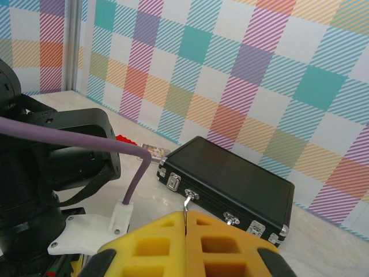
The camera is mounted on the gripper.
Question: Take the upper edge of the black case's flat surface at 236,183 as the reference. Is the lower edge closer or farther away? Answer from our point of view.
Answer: Closer

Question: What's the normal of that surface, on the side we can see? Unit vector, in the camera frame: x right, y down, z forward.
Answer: x=0.27, y=-0.85, z=-0.44

